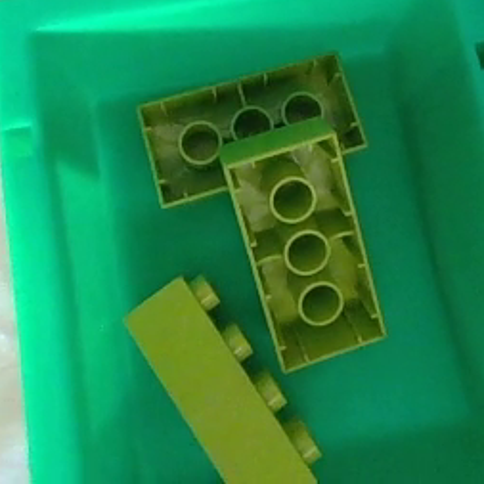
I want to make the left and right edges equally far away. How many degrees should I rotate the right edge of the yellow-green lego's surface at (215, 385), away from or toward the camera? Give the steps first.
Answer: Normal (right, down, forward): [0.00, -0.02, -1.00]
Result: Turn it away from the camera by 2°.
